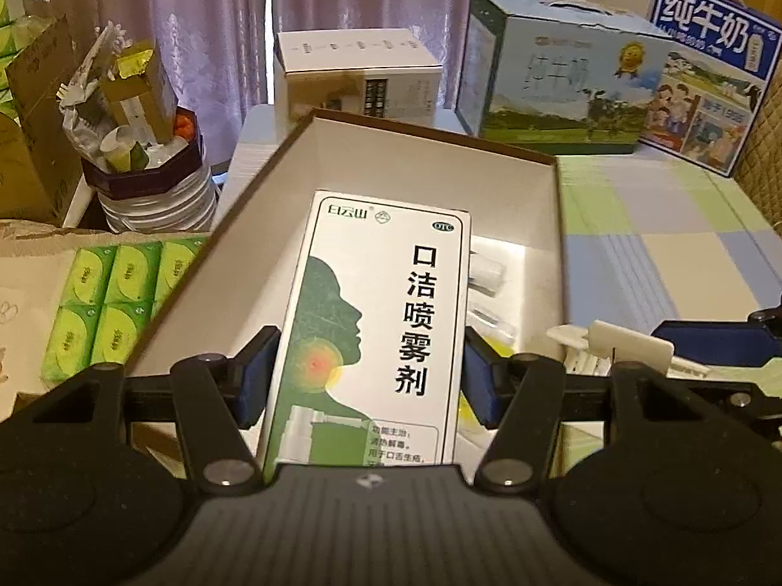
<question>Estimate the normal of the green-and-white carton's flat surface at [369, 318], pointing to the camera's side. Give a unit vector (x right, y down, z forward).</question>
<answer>[0.12, -0.38, -0.92]</answer>
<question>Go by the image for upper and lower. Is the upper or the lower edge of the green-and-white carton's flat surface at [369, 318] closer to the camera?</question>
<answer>lower</answer>
